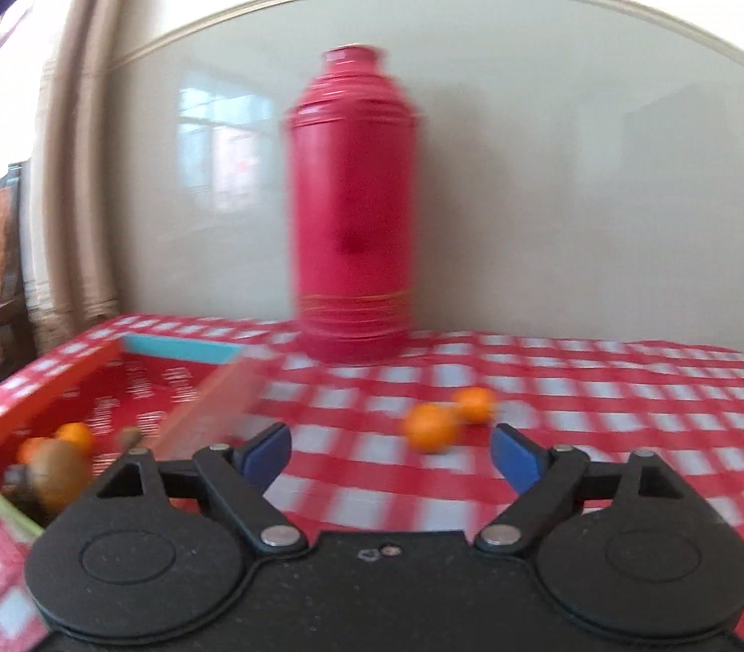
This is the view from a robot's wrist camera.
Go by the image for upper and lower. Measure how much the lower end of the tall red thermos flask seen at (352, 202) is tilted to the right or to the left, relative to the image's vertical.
0 degrees
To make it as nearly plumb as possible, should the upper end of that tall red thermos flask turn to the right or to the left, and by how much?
0 degrees
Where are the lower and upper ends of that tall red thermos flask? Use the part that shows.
(356, 363) and (354, 45)
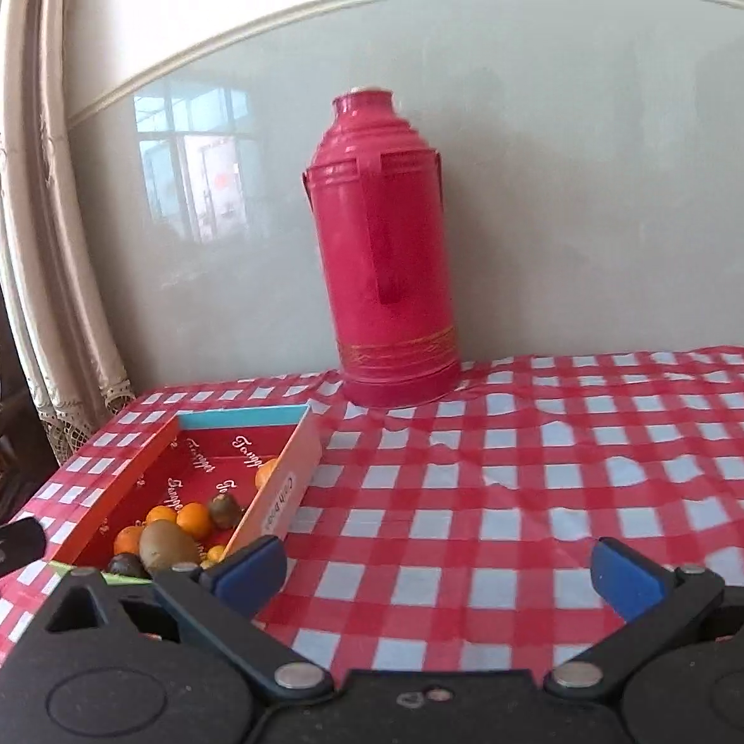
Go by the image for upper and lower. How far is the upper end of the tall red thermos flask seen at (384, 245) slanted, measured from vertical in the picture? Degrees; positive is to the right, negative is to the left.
-7
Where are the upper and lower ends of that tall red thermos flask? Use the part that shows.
(367, 88) and (404, 405)
